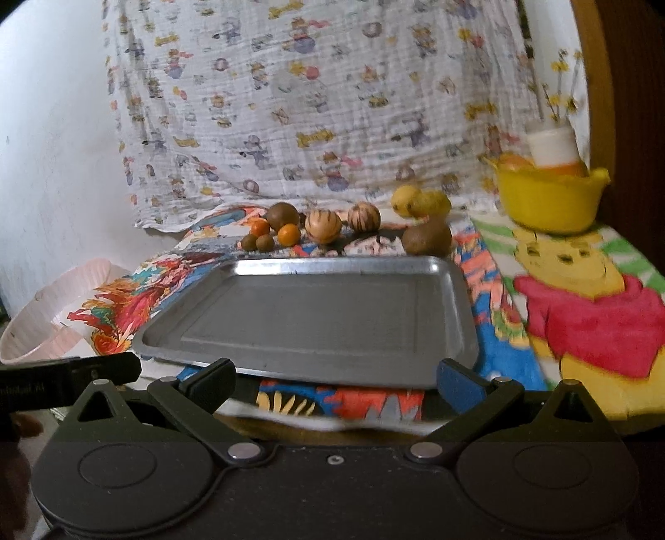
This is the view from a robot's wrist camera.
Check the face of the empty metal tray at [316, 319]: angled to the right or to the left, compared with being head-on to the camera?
Left
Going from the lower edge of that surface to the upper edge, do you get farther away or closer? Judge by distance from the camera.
Farther away
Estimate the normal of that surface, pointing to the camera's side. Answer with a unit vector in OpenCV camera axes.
(-0.13, -0.90, -0.42)
